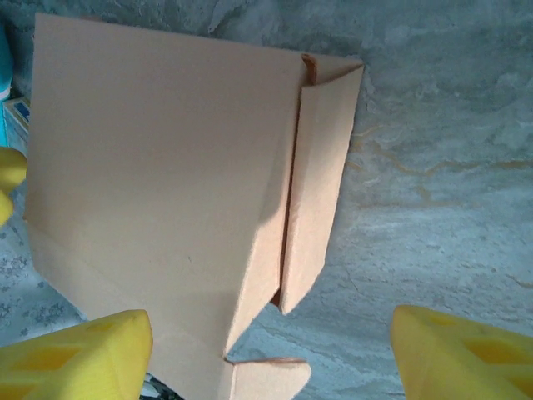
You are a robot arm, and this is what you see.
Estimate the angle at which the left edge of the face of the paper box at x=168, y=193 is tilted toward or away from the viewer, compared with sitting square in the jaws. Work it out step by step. Normal (right, down, forward): (-0.50, 0.12, -0.86)
Line between the fingertips: (1.00, -0.02, -0.01)
Result: 29 degrees away
